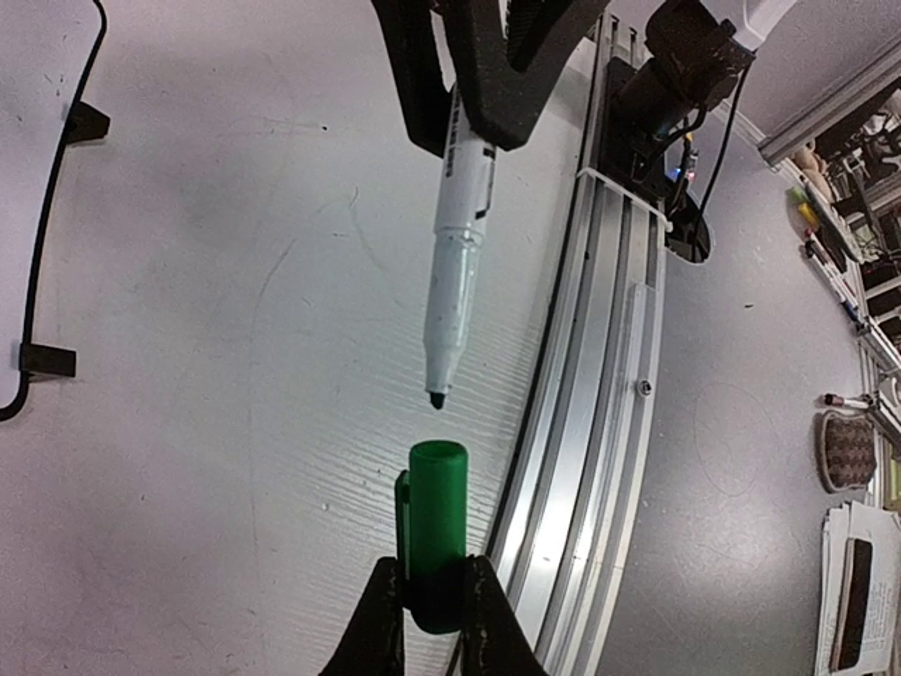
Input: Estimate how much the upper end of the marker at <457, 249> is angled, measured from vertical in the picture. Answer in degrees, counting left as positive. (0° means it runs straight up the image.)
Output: -7
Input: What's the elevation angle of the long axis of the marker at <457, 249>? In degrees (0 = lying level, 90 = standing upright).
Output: 20 degrees
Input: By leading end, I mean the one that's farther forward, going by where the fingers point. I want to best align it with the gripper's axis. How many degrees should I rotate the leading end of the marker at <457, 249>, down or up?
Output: turn it 63 degrees down
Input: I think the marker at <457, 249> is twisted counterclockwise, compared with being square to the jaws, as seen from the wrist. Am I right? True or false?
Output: false
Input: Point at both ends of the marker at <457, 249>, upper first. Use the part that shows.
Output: <477, 90> and <436, 409>
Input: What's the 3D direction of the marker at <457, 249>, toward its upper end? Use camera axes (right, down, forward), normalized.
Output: (0.13, -0.99, 0.01)
